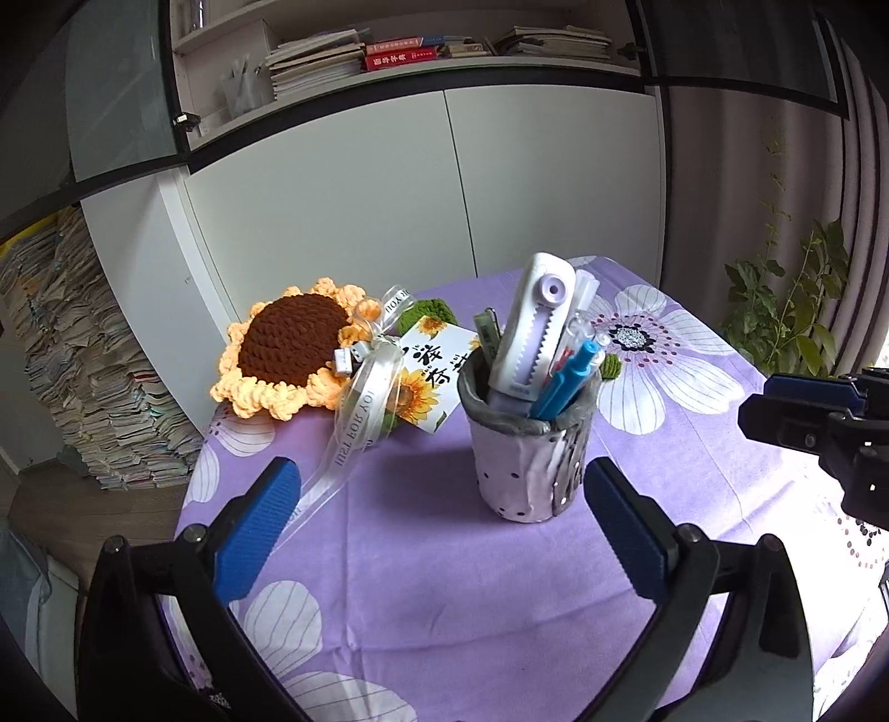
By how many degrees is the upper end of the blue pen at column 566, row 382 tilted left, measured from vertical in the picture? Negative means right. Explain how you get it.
Ends: upper column 596, row 342; lower column 535, row 422
Result: -37
